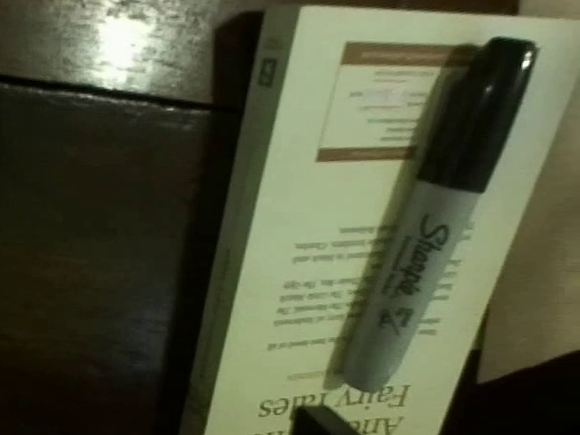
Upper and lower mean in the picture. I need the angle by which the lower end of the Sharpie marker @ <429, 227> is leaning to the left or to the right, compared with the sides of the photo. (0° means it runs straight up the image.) 24 degrees to the left.
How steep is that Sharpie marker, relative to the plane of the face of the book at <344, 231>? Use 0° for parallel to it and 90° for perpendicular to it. 1 degree.
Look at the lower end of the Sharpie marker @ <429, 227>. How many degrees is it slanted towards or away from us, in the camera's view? 8 degrees away from us.
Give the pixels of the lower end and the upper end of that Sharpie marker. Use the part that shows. <357, 388> and <514, 38>
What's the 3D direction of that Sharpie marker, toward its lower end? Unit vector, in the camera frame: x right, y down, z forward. [-0.29, 0.94, 0.16]
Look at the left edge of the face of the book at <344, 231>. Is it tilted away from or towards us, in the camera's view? Towards us.
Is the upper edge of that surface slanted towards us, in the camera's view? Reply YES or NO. YES
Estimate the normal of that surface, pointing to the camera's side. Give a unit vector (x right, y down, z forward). [0.59, 0.29, -0.75]
